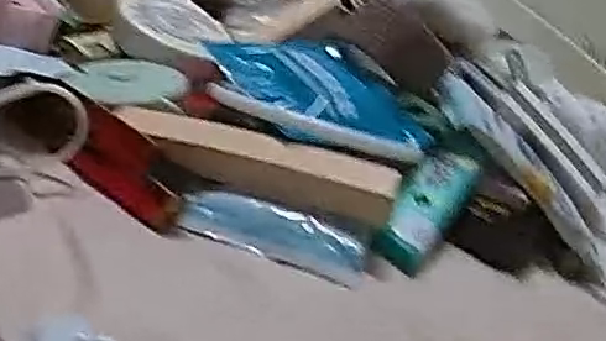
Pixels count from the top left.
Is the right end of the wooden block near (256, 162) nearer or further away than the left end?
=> Nearer
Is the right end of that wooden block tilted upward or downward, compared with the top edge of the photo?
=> Down
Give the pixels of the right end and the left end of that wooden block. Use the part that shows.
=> (394, 210) and (115, 123)
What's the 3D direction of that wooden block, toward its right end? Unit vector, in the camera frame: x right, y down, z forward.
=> [0.95, 0.26, -0.19]
